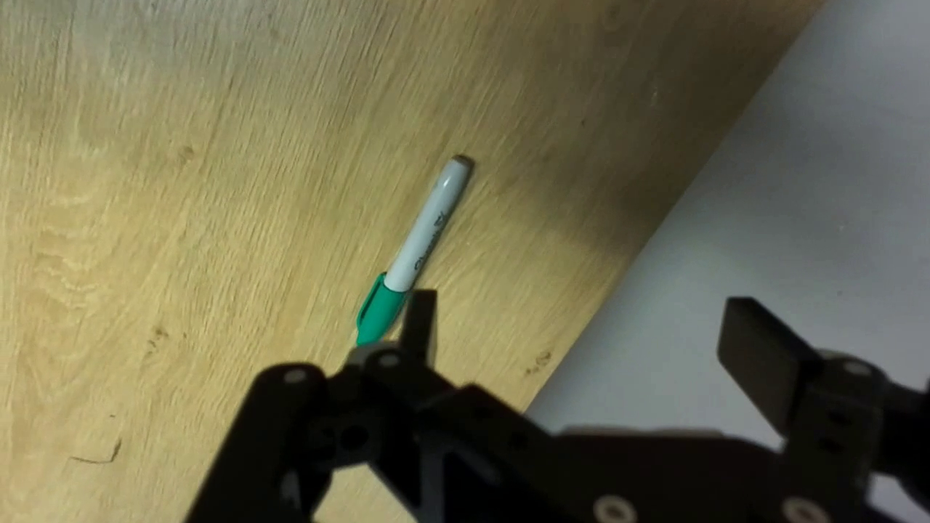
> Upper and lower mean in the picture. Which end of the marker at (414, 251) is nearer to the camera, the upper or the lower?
the upper end
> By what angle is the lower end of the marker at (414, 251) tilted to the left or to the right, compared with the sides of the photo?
30° to the left
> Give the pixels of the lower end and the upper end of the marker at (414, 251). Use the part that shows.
(360, 345) and (467, 158)
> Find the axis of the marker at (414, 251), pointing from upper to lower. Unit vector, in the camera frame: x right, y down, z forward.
x=-0.48, y=0.77, z=0.41
